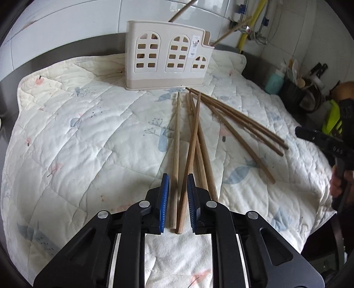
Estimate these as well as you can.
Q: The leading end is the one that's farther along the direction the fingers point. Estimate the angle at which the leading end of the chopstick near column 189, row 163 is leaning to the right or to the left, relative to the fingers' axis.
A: 13 degrees right
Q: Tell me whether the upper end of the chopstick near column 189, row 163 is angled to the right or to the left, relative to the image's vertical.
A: Right
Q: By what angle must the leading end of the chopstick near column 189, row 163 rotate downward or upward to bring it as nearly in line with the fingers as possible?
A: Turn it 32 degrees down
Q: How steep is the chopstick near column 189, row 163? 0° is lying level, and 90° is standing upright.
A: 0 degrees
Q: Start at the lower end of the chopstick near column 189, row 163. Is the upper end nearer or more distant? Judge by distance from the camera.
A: More distant
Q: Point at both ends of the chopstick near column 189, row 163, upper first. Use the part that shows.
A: column 199, row 93 and column 176, row 233
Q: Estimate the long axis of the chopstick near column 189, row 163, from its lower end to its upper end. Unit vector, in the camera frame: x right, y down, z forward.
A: [0.19, -0.73, 0.66]
